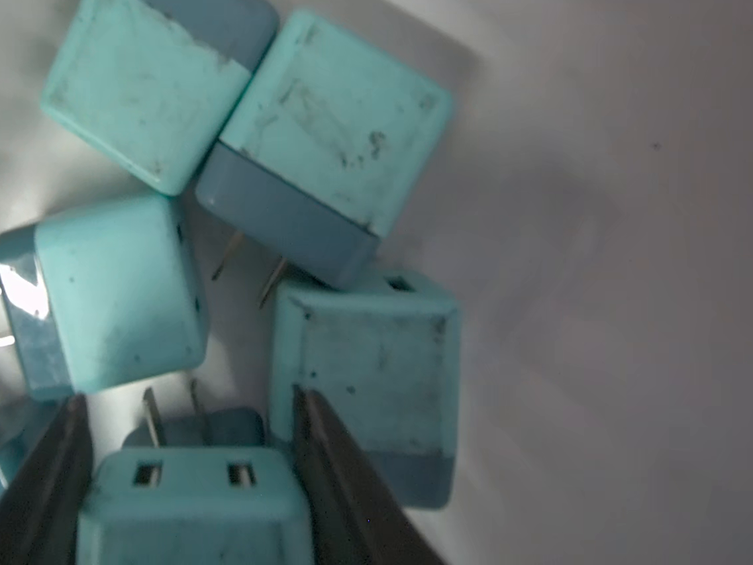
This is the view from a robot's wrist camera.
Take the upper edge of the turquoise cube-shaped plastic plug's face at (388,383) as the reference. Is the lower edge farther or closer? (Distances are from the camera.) Farther
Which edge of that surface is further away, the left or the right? The right edge
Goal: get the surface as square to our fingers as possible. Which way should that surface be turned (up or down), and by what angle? Turn it 26° down
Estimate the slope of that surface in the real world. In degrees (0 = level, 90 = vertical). 7°
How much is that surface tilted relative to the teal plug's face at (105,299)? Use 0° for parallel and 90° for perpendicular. 4°
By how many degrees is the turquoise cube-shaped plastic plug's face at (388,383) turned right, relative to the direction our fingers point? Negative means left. -4
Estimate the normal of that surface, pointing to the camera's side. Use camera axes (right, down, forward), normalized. [0.35, 0.21, -0.91]
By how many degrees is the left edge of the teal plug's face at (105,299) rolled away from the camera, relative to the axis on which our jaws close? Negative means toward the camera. 7
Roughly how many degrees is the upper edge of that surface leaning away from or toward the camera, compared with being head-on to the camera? 18° toward the camera
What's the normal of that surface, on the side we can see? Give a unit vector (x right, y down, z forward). [0.29, 0.25, -0.92]
